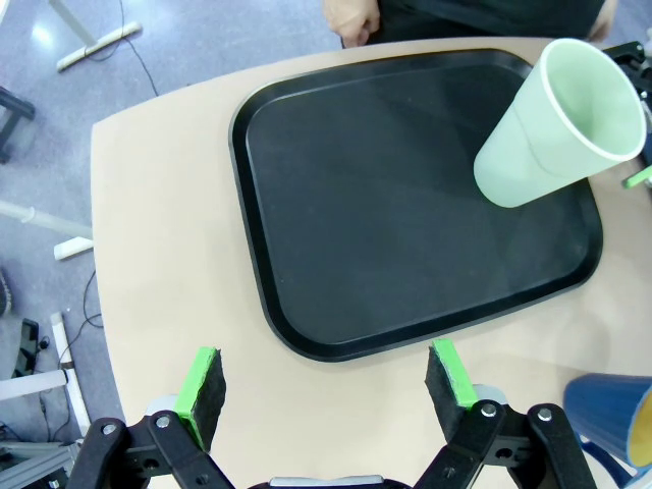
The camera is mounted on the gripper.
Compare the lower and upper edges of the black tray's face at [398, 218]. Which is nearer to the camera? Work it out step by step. Normal (right, down, forward): (-0.02, -0.16, -0.99)
Result: Lower
